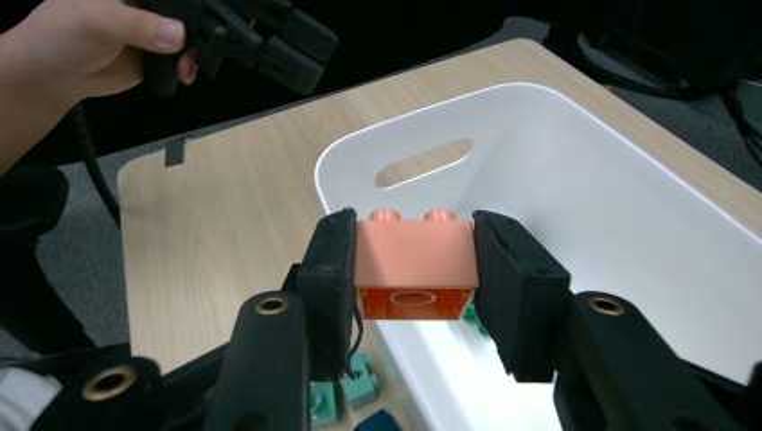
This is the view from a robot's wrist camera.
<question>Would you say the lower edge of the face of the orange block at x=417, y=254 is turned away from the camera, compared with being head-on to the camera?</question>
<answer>no</answer>
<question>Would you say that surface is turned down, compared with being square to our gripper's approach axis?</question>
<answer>no</answer>
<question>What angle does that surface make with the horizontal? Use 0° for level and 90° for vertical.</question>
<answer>11 deg</answer>
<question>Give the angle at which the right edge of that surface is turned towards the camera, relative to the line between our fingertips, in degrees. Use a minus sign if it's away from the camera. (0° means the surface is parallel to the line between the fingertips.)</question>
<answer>1</answer>
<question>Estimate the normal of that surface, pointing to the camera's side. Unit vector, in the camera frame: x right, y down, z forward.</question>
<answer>x=0.00, y=-0.46, z=-0.89</answer>
